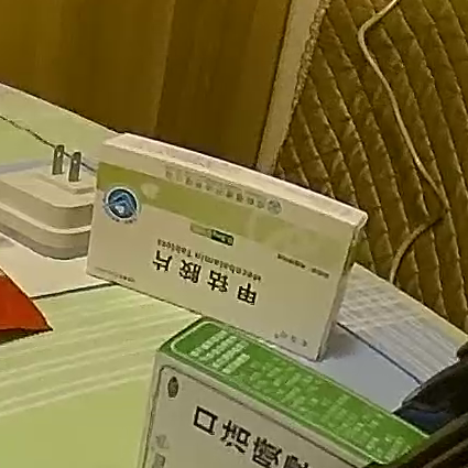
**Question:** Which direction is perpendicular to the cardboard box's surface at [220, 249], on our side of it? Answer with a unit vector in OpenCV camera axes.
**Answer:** [-0.32, 0.26, -0.91]

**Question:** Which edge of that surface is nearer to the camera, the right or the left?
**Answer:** the right edge

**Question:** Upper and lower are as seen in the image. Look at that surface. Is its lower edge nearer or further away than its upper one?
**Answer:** further away

